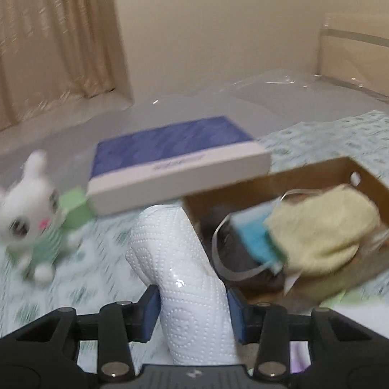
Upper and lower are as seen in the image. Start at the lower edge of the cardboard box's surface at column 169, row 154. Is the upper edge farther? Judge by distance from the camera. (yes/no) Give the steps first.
Normal (right, down, forward): [-0.12, -0.82, -0.56]
Result: yes
